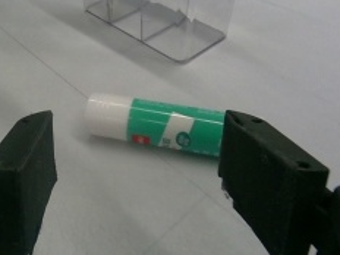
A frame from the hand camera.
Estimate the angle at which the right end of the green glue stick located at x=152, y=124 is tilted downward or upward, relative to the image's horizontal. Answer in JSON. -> {"direction": "down", "degrees": 11}
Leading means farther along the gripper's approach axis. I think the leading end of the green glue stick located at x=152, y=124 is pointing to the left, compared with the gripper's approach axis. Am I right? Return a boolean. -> True
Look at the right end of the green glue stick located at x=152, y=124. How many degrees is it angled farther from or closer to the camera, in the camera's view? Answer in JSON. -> {"direction": "closer", "degrees": 6}
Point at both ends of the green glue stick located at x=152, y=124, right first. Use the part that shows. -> x=222, y=137 and x=86, y=112
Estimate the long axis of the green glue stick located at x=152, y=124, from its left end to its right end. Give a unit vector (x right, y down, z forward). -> x=0.98, y=0.18, z=-0.05
